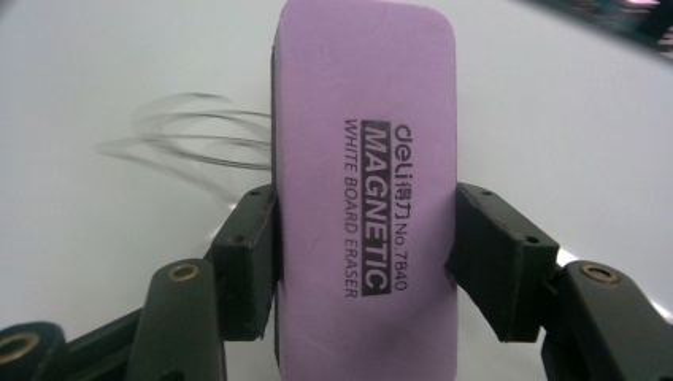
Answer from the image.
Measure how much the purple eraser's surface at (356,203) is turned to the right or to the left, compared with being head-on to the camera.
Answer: right by 13 degrees
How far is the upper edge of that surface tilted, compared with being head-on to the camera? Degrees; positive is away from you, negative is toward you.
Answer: -5
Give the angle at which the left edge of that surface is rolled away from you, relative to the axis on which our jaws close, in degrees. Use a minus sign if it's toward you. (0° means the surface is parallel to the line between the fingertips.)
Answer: -9
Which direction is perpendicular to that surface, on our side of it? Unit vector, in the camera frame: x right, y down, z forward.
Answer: x=0.17, y=0.04, z=-0.98
